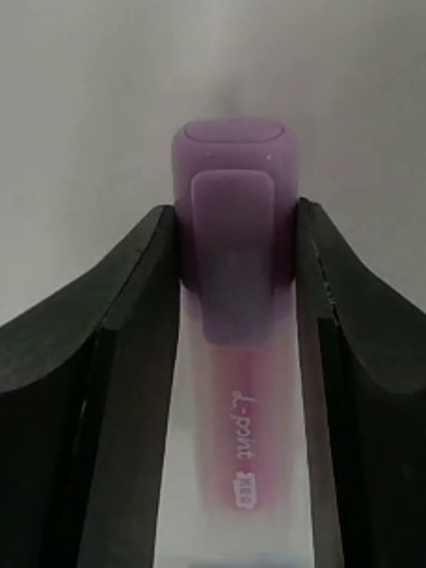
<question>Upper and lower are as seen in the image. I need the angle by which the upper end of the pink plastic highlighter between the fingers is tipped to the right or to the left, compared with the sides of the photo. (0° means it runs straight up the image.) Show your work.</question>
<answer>Ends: upper 234,120; lower 248,522
Result: To the left by 2°</answer>
